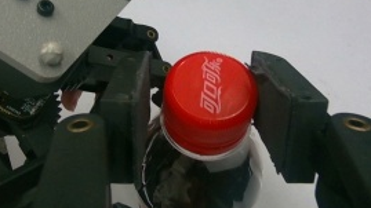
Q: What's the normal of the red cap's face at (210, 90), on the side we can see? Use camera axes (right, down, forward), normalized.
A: (0.10, -0.49, -0.86)
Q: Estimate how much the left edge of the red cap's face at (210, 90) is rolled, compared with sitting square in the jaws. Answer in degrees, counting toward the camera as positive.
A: 3
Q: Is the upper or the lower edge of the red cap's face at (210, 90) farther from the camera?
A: upper
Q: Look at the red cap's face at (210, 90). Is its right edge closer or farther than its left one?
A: farther
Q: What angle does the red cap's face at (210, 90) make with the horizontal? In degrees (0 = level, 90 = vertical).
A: 4°
